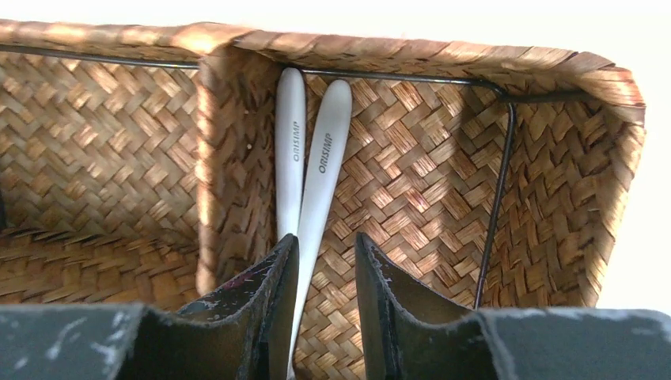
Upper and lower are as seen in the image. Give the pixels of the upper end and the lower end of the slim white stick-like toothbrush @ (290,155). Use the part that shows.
(292,68) and (287,238)
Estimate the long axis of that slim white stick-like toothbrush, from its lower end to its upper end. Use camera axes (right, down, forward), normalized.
x=0.05, y=-0.98, z=-0.21
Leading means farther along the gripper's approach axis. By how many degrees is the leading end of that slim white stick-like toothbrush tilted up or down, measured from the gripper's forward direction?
up by 53 degrees
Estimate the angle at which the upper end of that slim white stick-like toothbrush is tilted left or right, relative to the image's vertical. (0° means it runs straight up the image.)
right by 2 degrees
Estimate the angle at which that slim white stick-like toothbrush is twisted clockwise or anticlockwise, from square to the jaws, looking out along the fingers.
clockwise by 3 degrees
